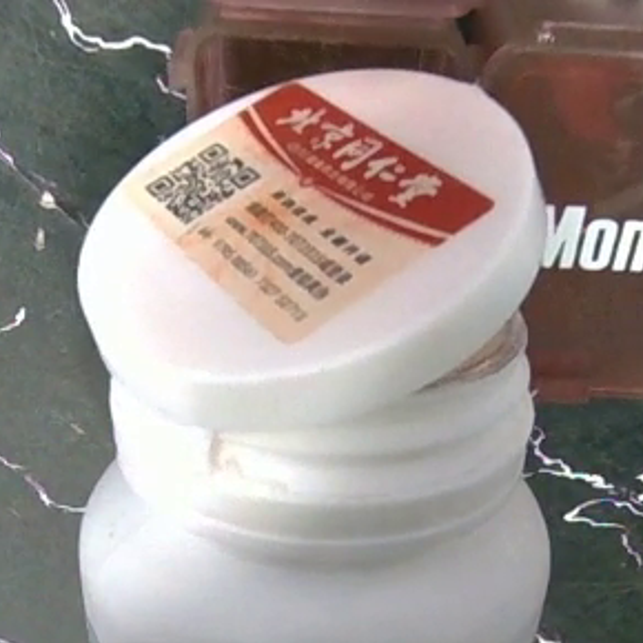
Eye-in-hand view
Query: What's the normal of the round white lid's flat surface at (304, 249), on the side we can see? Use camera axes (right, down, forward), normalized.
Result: x=-0.21, y=-0.70, z=-0.69
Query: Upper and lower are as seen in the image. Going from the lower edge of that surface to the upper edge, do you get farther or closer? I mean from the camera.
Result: farther
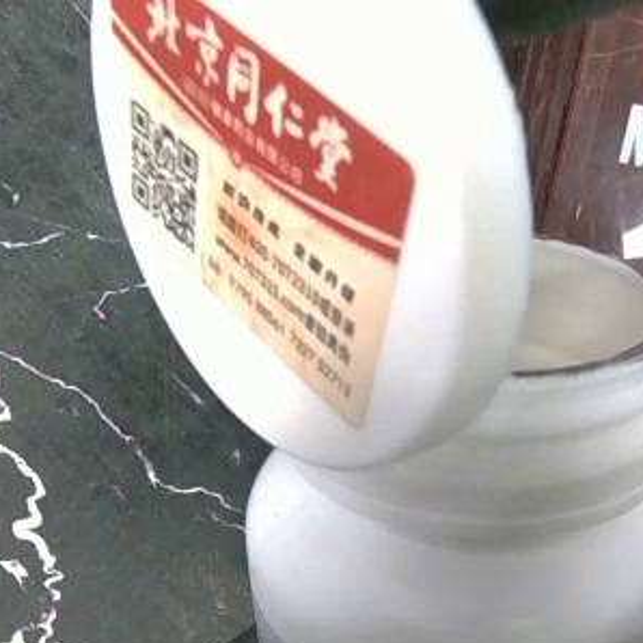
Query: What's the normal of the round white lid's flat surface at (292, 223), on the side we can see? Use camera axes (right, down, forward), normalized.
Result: x=-0.72, y=0.33, z=-0.61
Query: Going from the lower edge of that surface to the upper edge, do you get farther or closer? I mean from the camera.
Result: closer
